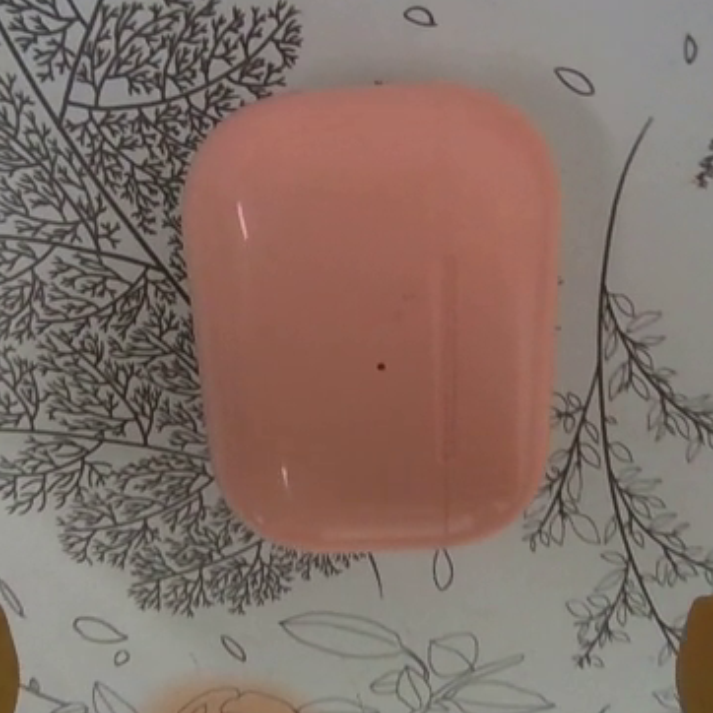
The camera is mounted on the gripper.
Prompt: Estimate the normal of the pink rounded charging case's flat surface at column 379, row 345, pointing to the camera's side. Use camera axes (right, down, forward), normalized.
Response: (0.01, 0.28, -0.96)

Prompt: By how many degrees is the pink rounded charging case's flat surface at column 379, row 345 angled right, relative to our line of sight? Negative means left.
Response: 2

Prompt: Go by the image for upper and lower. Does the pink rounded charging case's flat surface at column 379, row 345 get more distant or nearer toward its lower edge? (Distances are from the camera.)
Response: more distant

